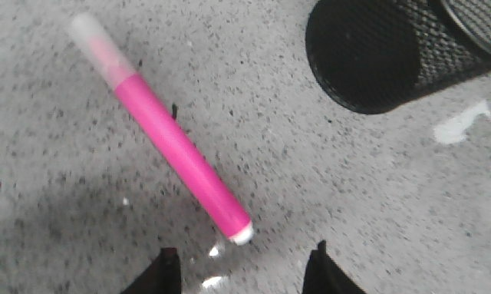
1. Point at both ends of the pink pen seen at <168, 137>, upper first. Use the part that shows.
<75, 17> and <249, 240>
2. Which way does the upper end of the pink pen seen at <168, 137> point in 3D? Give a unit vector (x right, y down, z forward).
[-0.61, -0.79, -0.02]
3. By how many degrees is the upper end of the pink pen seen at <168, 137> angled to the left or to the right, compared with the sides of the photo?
left by 38 degrees
